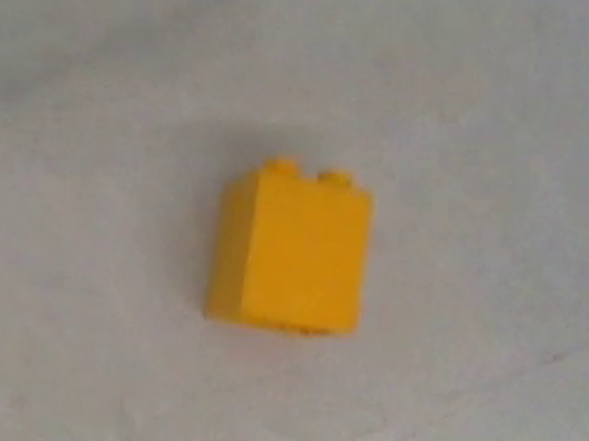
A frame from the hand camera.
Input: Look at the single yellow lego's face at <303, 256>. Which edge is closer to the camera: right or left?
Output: the left edge
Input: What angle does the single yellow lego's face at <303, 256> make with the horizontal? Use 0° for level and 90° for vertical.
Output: 1°
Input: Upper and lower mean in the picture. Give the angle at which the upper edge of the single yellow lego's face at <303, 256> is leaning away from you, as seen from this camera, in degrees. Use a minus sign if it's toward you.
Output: 6
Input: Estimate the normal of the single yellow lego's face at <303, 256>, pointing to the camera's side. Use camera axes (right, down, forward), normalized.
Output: (0.35, -0.13, -0.93)
